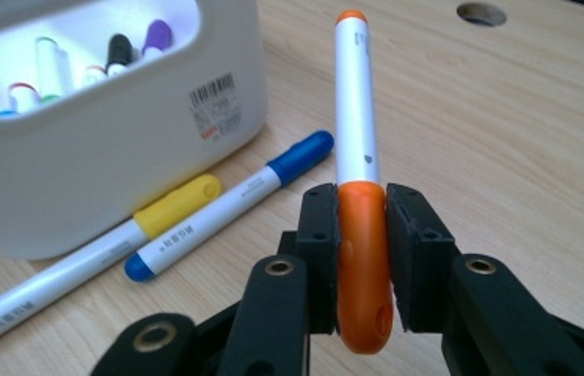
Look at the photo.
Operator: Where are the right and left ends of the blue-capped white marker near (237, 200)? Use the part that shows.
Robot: (331, 135) and (128, 277)
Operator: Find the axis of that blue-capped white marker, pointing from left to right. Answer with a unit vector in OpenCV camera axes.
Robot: [0.76, -0.56, 0.32]
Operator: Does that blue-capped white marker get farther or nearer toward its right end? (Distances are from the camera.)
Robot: Farther
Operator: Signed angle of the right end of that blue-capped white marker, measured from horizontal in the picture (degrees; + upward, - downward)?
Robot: 35
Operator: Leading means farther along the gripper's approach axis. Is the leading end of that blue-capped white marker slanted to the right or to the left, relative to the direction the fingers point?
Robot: To the right
